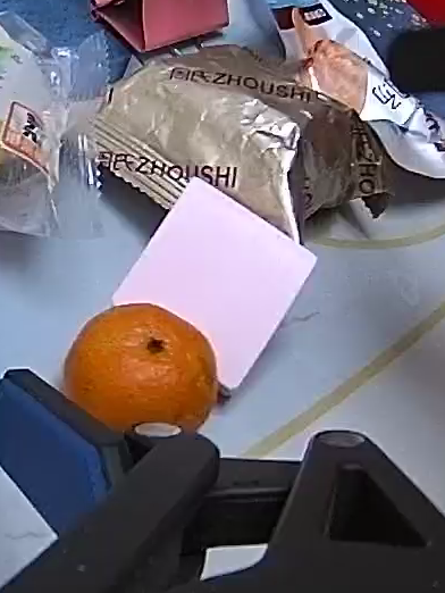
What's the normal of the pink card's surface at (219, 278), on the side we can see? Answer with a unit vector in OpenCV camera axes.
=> [0.07, -0.25, -0.97]
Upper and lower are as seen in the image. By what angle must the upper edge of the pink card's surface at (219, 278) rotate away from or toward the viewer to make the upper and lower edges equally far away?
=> turn it toward the viewer by 16 degrees
